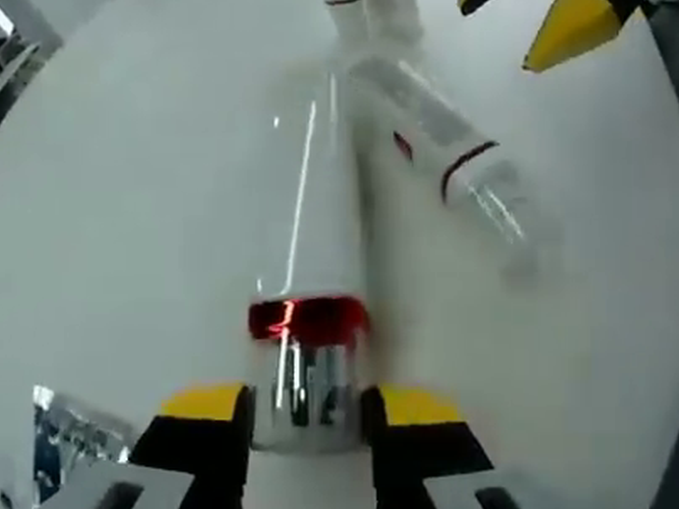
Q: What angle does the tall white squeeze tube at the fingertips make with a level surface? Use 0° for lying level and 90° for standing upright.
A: 2°.
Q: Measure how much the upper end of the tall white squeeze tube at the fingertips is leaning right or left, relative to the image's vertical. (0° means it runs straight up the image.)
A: Right by 2°.
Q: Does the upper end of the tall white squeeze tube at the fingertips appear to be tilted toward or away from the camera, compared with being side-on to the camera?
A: Away.
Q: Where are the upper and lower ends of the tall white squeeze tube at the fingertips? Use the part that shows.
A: (314, 65) and (303, 453)
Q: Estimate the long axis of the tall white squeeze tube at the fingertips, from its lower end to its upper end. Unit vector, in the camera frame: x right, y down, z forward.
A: (-0.01, -0.90, 0.43)
